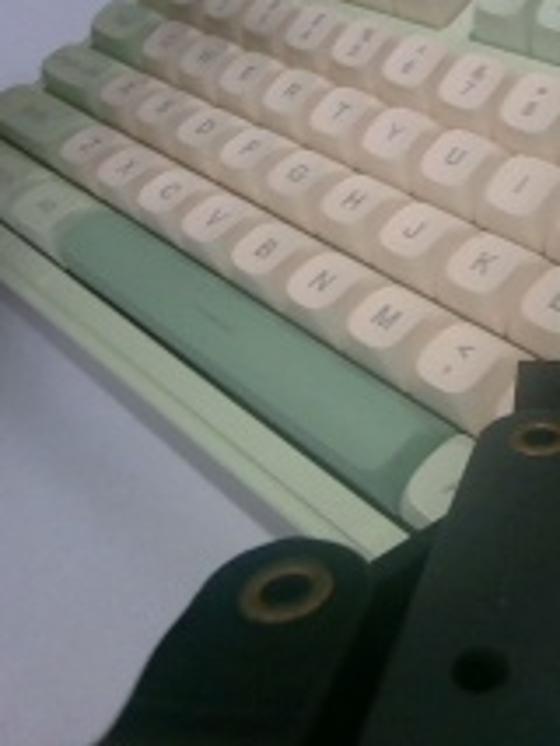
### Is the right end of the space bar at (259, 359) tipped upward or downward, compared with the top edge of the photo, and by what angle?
Down by 35°

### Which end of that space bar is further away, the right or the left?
Left

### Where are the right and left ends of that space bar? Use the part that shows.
(422, 475) and (71, 226)

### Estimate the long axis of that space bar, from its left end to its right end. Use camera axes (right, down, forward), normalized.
x=0.58, y=0.44, z=-0.68

